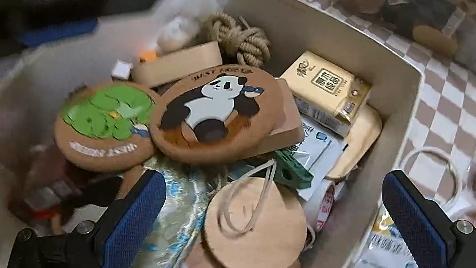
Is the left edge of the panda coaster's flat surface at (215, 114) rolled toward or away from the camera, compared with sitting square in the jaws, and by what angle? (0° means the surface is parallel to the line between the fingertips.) 7 degrees away
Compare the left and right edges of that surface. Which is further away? left
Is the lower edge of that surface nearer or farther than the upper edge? nearer
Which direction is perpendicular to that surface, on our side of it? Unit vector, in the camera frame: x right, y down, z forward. (-0.21, -0.66, -0.72)
